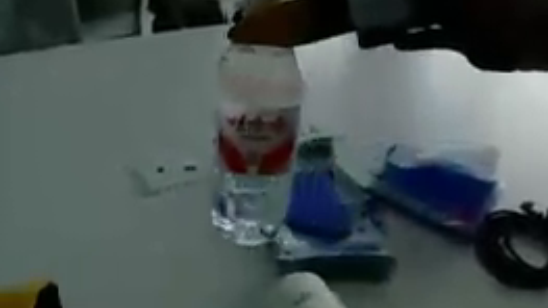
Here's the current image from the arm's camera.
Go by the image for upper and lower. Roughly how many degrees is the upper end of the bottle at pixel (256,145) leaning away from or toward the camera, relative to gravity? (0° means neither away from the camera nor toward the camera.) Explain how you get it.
Ends: upper (266,46); lower (249,243)
Axis, lower to upper (right, down, forward): x=0.09, y=-0.79, z=-0.61
Up: x=0.01, y=-0.85, z=-0.53
Result: 5 degrees toward the camera.
